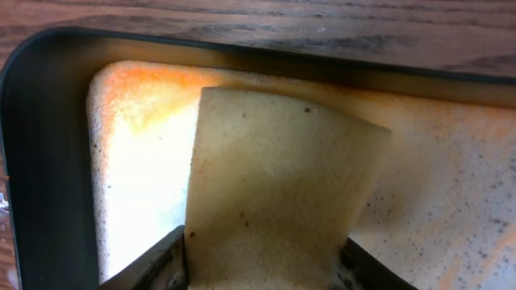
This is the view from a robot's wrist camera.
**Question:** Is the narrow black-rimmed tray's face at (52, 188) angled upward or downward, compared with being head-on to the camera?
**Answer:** Down.

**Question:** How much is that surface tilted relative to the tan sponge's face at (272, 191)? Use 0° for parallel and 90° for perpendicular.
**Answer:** 80°.

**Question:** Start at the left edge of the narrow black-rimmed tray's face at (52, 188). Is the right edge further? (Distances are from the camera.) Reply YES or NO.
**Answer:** YES

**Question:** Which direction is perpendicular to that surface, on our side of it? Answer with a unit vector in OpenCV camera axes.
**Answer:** x=0.96, y=0.17, z=-0.20

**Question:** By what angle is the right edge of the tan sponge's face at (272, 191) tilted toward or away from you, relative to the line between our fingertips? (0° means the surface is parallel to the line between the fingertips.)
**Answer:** Toward by 4°.

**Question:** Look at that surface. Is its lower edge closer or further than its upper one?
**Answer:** Further.

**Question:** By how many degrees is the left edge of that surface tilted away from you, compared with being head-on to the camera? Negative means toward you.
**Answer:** 1

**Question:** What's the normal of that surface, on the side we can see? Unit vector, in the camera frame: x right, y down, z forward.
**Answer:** x=-0.06, y=0.16, z=-0.99

